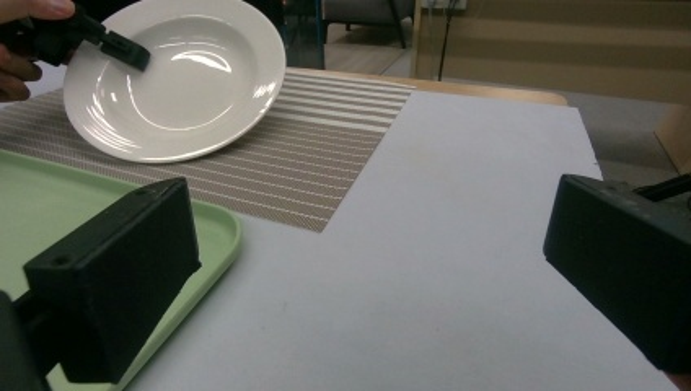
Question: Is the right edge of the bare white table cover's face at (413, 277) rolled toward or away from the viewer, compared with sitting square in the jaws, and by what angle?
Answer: 2 deg toward the viewer.

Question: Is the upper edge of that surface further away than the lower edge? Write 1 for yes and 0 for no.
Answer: 1

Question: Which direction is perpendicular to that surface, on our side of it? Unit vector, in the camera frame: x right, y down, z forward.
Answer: [-0.03, -0.80, -0.59]

